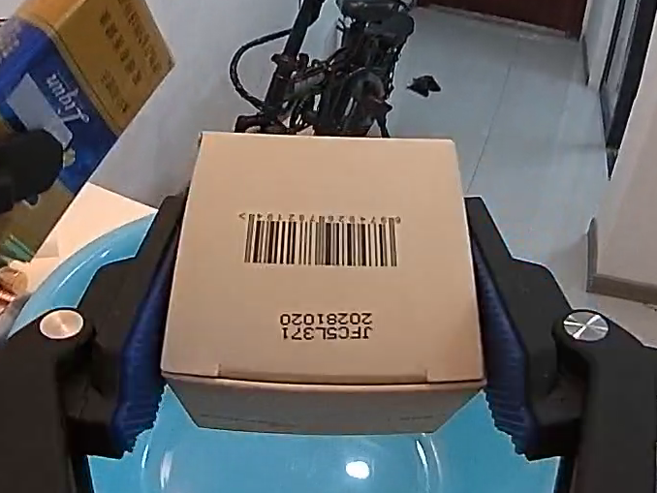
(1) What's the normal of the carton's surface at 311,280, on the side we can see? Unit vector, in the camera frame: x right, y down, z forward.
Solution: [0.04, -0.45, -0.89]
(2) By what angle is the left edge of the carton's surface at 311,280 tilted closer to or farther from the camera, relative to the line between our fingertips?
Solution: Closer by 1 degree
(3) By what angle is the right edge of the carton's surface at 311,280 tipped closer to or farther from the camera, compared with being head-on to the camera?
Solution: Farther by 1 degree
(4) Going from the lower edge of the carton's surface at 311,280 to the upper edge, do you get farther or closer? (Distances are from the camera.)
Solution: Farther
